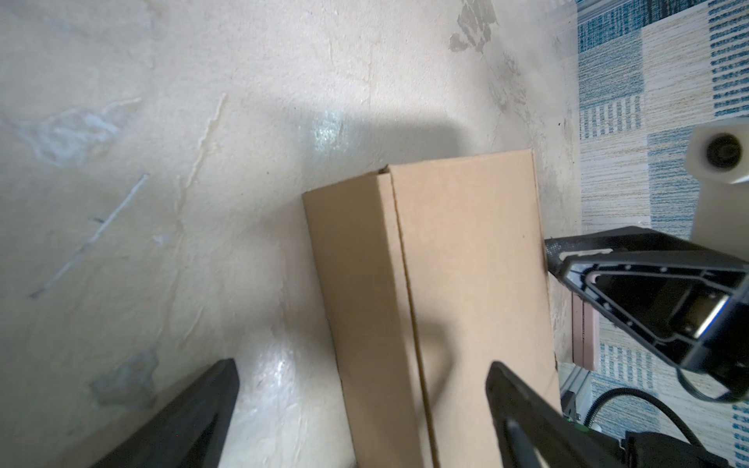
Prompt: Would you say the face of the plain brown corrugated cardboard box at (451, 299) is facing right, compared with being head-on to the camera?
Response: Yes

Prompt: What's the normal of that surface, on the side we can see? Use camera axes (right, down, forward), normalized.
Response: x=0.68, y=-0.03, z=-0.73

